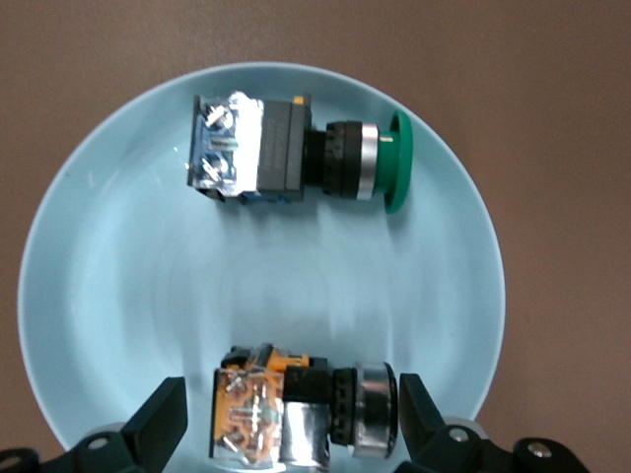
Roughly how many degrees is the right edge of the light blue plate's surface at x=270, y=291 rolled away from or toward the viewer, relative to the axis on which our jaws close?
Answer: away from the viewer by 3°
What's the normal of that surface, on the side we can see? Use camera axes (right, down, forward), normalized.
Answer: [0.04, 0.01, -1.00]
